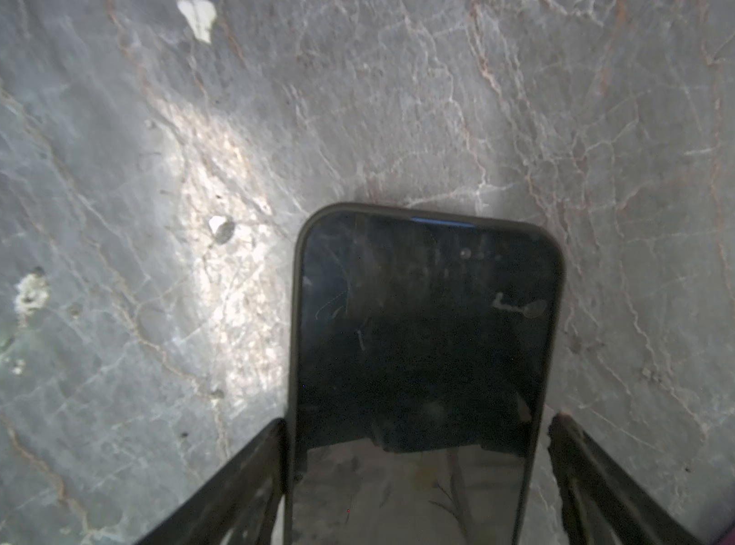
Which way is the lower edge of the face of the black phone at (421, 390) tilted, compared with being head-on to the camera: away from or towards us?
Away.
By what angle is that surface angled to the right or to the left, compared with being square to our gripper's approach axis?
6° right.
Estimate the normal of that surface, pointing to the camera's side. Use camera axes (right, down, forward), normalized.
[-0.06, 0.19, -0.98]
